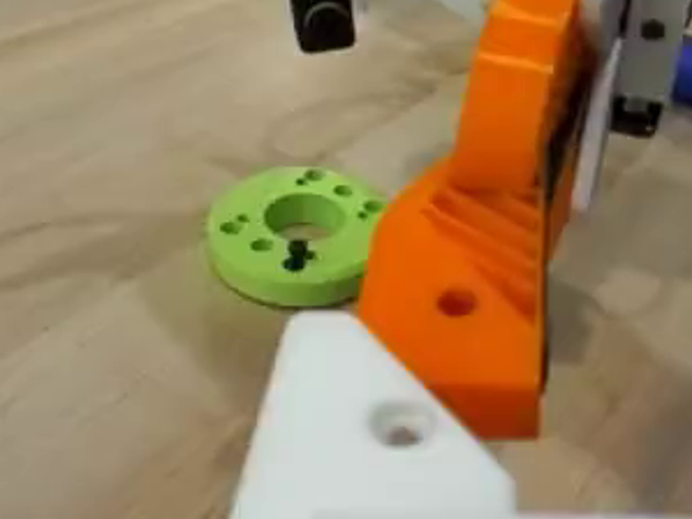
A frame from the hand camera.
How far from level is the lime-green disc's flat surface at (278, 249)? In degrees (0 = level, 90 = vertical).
1°.
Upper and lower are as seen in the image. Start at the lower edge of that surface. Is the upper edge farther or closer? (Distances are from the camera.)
Farther.
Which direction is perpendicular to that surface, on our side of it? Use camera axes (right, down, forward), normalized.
(0.03, -0.75, -0.67)
